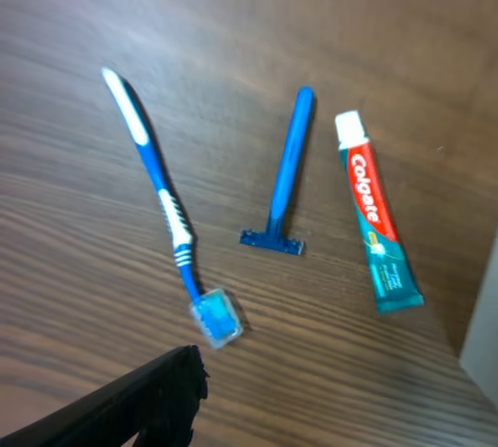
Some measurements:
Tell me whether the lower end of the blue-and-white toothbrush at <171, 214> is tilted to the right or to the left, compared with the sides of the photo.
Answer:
right
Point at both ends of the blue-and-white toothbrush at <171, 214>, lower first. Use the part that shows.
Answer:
<221, 346> and <116, 66>
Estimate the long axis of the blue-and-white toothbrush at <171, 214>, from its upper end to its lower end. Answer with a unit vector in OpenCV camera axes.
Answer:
x=0.32, y=0.95, z=0.01
